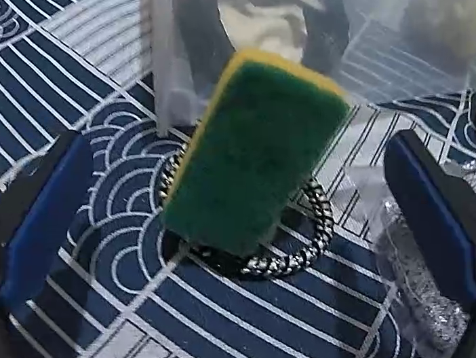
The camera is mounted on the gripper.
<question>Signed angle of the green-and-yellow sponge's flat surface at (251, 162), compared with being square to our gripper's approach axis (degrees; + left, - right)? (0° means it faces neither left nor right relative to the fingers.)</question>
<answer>2</answer>
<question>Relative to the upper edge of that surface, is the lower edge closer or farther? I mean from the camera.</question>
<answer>farther</answer>
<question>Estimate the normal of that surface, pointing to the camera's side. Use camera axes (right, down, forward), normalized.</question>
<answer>x=-0.02, y=0.48, z=-0.88</answer>
